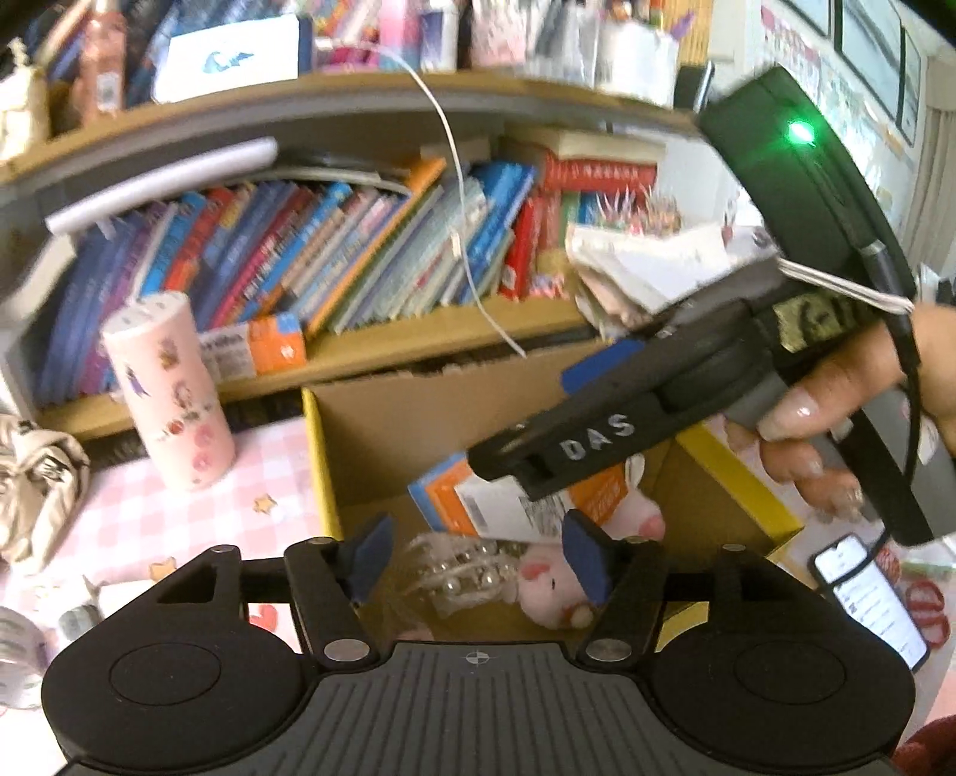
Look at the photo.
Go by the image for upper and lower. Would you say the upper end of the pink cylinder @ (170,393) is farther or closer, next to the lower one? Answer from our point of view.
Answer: Closer.
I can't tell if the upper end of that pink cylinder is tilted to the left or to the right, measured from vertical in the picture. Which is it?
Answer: Left.
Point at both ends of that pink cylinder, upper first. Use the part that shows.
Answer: (142,298) and (207,485)
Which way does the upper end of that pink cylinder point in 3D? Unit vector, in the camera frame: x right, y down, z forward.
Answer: (0.03, -0.85, -0.53)
